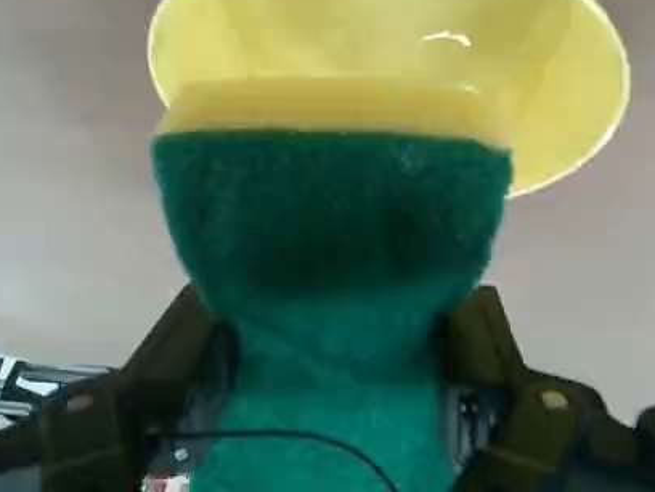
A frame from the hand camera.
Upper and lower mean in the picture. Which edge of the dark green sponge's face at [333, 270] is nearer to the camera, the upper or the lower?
The upper edge.
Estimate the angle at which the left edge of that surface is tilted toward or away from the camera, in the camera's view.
Away from the camera by 2°.
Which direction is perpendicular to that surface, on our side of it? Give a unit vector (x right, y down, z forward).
x=-0.04, y=0.55, z=-0.84
